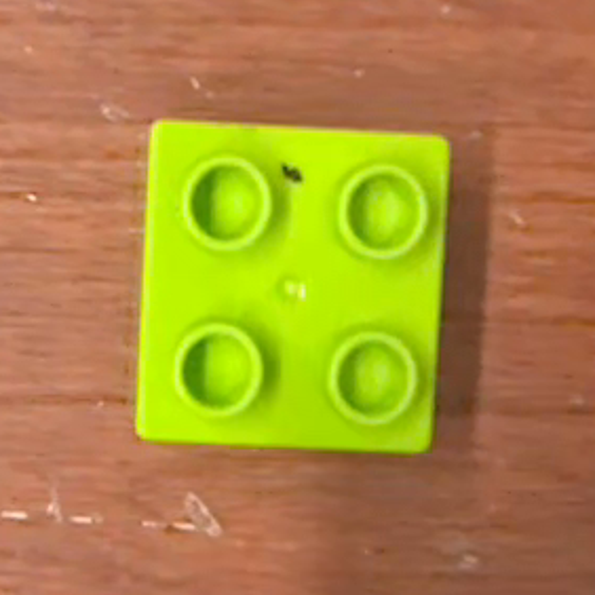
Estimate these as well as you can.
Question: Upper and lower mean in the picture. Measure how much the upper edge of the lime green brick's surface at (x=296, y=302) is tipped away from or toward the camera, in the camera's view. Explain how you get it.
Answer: Normal (right, down, forward): (0.07, 0.11, -0.99)
Result: toward by 7 degrees

